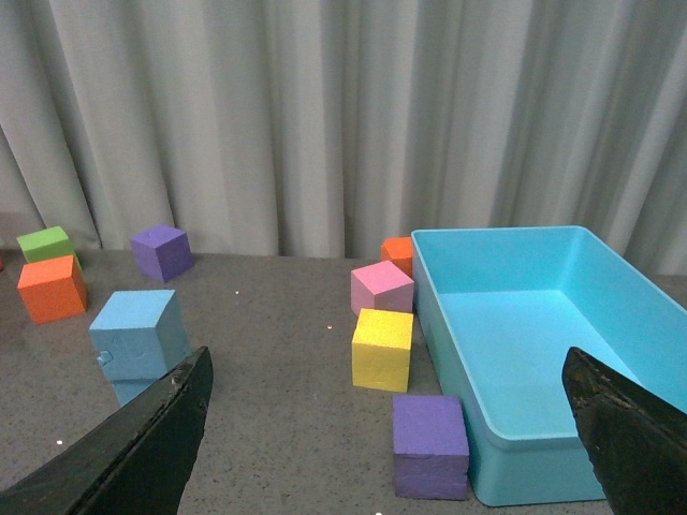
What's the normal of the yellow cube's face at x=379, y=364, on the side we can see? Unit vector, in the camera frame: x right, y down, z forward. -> (-0.20, 0.49, -0.85)
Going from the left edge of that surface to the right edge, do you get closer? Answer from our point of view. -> Yes
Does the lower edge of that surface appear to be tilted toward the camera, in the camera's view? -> No
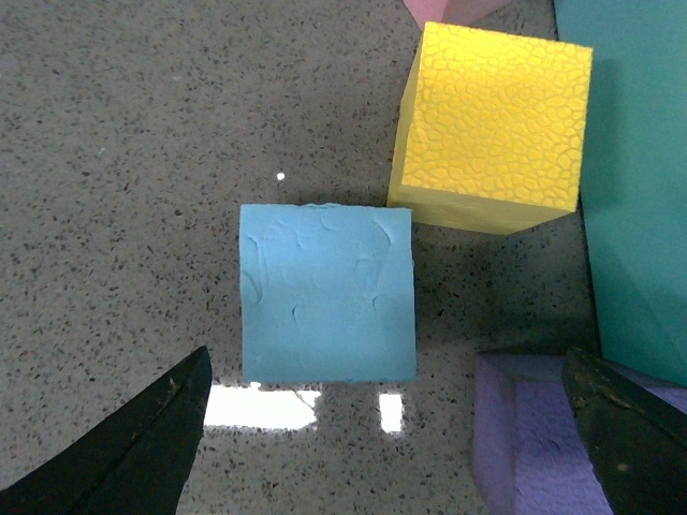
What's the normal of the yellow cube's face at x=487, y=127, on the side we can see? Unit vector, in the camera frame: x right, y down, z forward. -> (0.00, -0.07, -1.00)
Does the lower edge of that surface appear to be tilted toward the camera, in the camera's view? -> Yes
